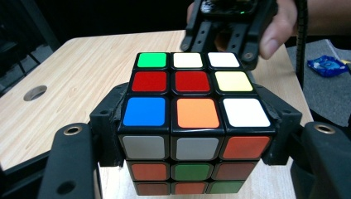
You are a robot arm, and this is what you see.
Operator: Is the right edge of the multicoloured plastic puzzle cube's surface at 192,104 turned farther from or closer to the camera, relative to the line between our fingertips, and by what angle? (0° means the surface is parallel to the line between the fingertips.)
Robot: 0°.
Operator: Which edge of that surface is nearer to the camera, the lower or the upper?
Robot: Lower.
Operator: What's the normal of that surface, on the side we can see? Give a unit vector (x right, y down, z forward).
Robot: [0.01, -0.66, -0.75]
